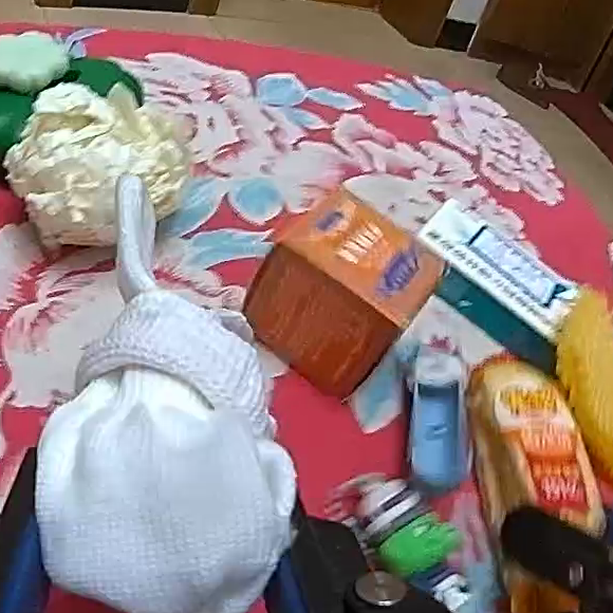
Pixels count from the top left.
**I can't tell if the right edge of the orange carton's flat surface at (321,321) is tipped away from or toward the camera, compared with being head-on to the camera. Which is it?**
toward the camera

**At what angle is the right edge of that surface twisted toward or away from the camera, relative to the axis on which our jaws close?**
toward the camera by 38°

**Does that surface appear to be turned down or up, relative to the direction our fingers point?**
down

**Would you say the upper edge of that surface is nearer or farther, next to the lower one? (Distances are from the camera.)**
nearer

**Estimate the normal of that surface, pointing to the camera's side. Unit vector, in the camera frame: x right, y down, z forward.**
(-0.47, 0.49, -0.74)

